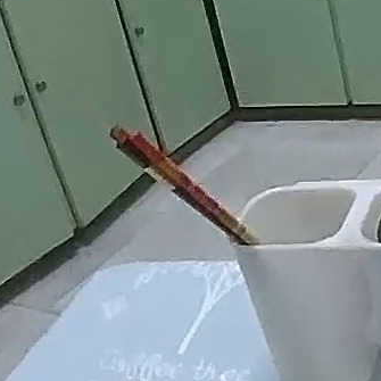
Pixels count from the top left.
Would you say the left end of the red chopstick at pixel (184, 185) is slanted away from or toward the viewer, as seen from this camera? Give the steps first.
Ends: left (113, 125); right (254, 246)
Axis, right to left (right, down, forward): (-0.67, -0.58, -0.46)
Result: Toward.
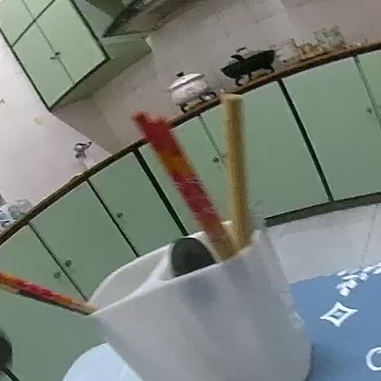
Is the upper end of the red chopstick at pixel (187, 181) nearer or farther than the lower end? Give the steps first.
Ends: upper (143, 109); lower (230, 256)
Axis, lower to upper (right, down, forward): (-0.42, -0.72, -0.55)
Result: Nearer.
